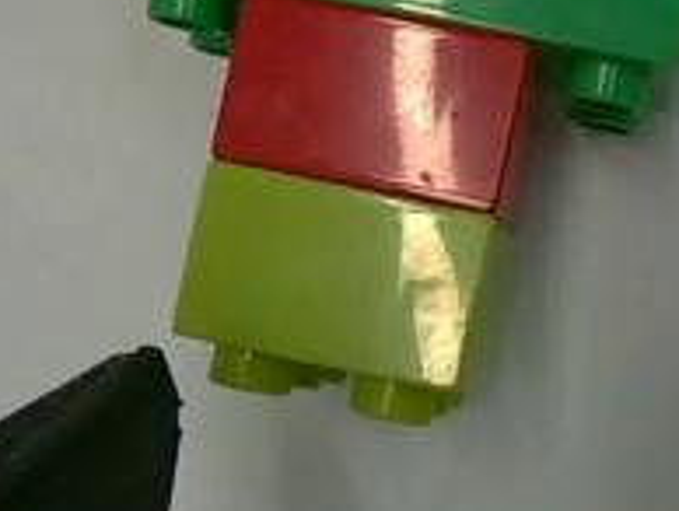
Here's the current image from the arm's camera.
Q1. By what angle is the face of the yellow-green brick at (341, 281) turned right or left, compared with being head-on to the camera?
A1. left by 12°

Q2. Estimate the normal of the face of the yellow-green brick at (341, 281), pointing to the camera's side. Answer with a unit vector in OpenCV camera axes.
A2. x=-0.22, y=0.03, z=-0.98

